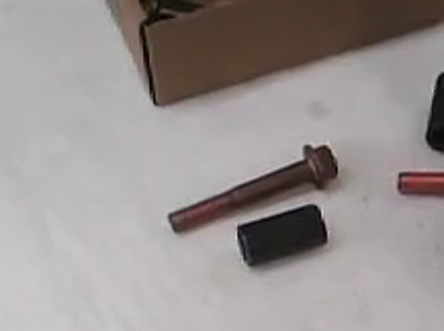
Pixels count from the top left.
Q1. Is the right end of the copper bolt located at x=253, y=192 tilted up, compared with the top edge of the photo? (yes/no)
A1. Yes

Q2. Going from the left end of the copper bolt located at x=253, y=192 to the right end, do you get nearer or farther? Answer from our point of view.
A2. Farther

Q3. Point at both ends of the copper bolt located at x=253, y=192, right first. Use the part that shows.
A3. x=335, y=159 and x=170, y=225

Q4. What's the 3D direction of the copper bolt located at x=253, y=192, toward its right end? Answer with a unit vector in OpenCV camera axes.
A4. (0.92, -0.37, 0.12)

